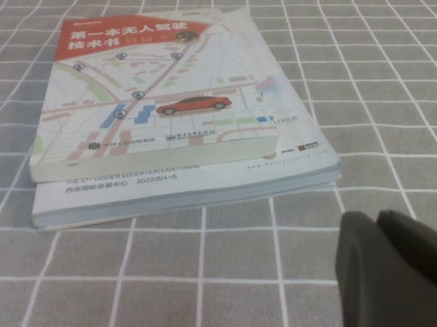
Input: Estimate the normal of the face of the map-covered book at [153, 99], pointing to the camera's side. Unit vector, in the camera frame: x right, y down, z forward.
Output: (0.00, -0.74, -0.67)
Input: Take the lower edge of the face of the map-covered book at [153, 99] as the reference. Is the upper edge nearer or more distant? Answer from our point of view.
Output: More distant.
